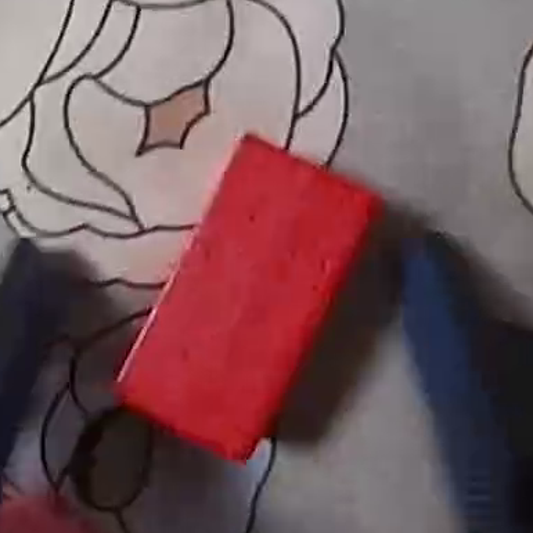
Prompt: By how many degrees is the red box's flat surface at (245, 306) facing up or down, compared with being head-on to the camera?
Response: 2° down

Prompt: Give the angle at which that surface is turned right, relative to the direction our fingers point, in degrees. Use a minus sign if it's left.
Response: -10

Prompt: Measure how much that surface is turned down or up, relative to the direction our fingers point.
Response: 30° up

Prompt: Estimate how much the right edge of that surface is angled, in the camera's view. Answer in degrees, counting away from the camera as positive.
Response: -8

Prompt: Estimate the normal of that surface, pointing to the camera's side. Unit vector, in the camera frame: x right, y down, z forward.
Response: [-0.11, 0.00, -0.99]

